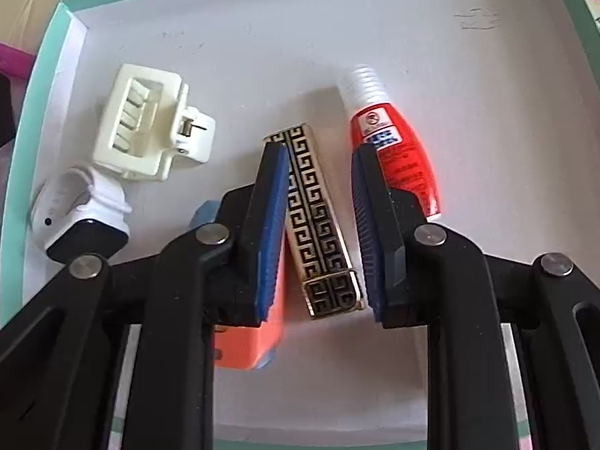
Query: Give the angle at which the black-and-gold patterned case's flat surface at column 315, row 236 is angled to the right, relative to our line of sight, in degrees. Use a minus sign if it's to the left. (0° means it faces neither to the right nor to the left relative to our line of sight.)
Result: -10
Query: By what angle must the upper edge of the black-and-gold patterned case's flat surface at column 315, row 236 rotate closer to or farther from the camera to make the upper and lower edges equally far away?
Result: Turn it 6 degrees closer to the camera
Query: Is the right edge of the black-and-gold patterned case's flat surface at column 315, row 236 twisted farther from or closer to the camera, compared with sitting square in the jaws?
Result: Closer
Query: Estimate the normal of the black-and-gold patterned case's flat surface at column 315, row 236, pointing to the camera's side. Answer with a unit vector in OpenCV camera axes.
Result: x=-0.21, y=-0.13, z=-0.97
